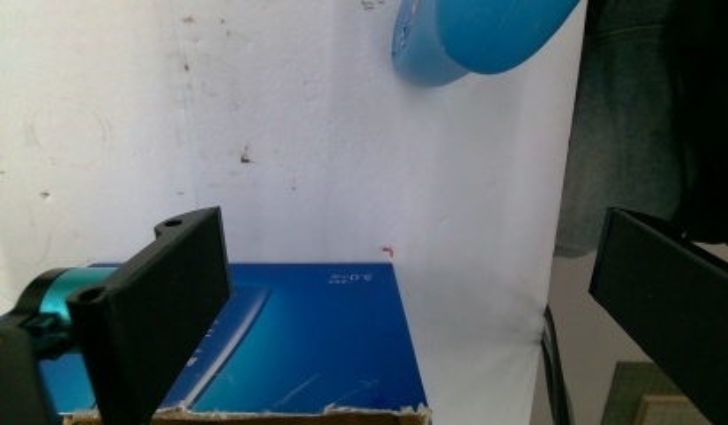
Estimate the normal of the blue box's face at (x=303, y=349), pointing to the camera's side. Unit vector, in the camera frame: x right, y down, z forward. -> x=0.02, y=-0.96, z=-0.27
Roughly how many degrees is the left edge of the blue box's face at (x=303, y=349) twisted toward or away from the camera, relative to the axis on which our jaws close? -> Toward by 2 deg.
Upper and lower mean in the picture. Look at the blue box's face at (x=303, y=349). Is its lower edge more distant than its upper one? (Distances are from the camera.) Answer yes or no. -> No.
